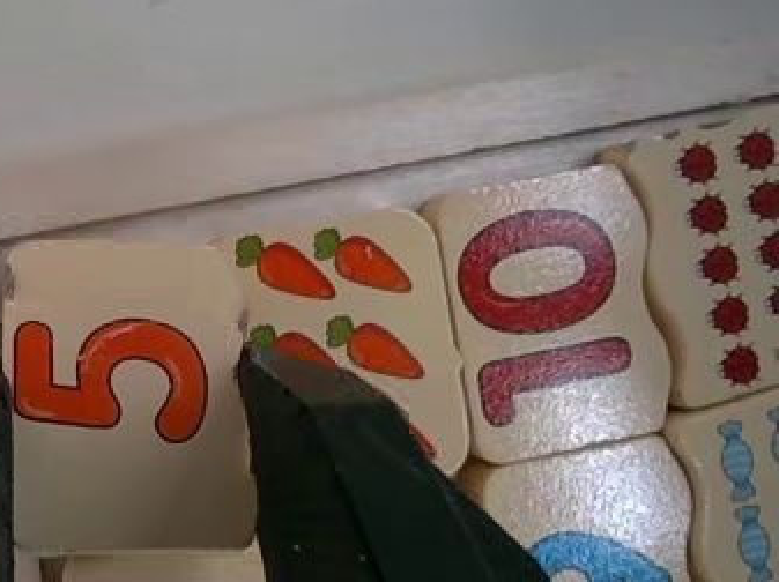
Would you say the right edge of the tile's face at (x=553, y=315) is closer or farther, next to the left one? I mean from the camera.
Farther

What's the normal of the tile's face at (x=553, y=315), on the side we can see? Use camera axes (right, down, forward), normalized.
[0.43, 0.00, -0.90]

